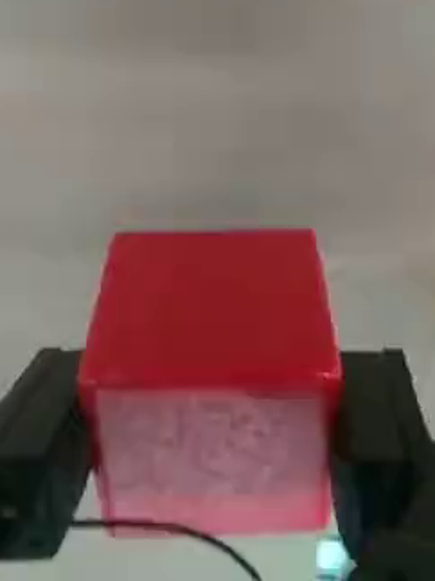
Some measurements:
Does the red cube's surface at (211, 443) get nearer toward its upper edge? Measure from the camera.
yes
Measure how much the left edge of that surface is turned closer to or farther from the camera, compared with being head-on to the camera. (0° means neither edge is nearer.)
farther from the camera by 6 degrees
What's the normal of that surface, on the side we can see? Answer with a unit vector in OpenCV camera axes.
x=-0.07, y=0.58, z=-0.81
